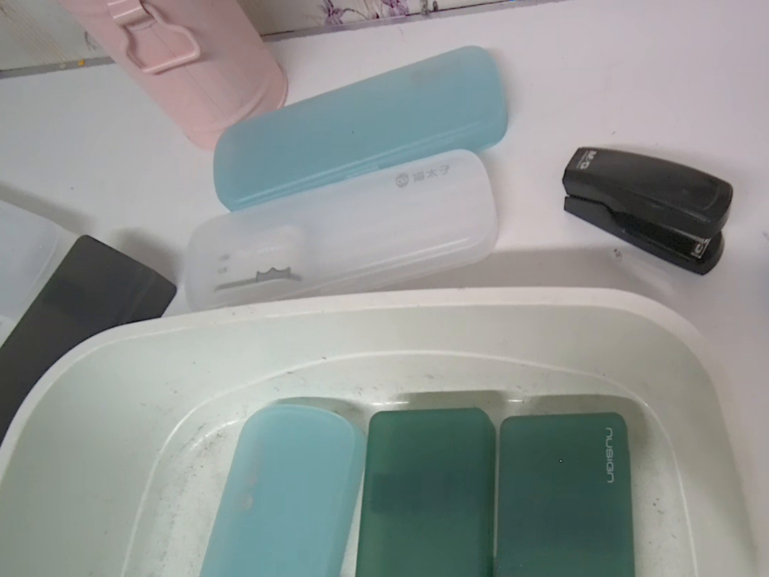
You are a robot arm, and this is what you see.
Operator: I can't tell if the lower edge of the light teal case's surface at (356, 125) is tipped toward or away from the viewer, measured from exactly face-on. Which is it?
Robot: Toward
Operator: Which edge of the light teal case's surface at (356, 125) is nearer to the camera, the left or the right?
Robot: Right
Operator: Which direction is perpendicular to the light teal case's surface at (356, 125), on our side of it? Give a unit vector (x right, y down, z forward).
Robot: [-0.39, -0.47, -0.79]
